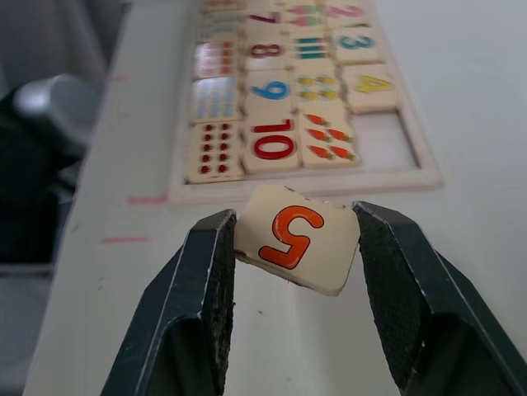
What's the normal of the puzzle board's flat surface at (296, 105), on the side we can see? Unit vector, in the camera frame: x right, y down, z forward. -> x=-0.06, y=-0.49, z=-0.87
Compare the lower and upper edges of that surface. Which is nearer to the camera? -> The lower edge.
